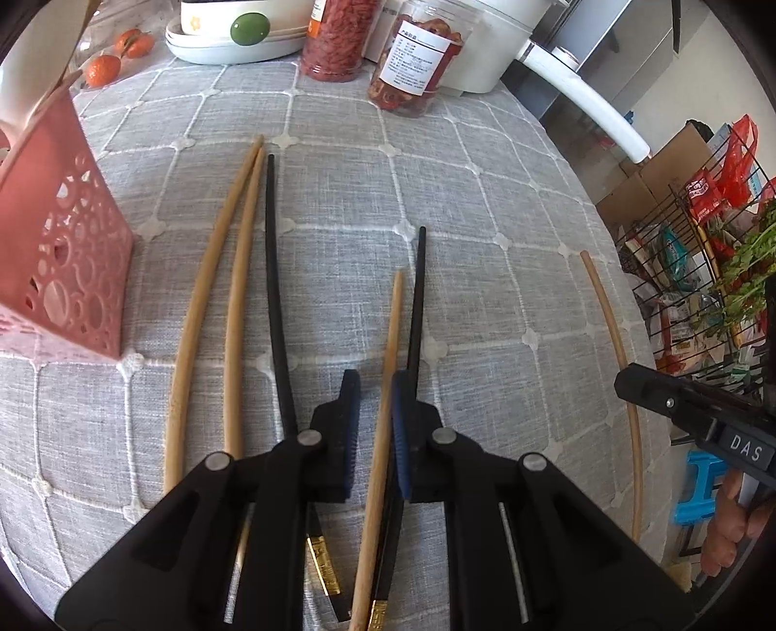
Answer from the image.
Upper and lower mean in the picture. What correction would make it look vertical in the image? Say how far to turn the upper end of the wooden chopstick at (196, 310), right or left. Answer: Turn it 14 degrees left
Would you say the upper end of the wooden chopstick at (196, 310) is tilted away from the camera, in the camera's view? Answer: Yes
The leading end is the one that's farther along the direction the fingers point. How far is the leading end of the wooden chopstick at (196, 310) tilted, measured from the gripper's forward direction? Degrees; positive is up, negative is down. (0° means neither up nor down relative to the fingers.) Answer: 51
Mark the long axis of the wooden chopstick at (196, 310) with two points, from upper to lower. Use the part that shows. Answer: (262, 136) and (174, 495)
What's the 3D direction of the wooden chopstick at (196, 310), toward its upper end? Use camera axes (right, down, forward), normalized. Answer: [0.02, -0.93, 0.37]
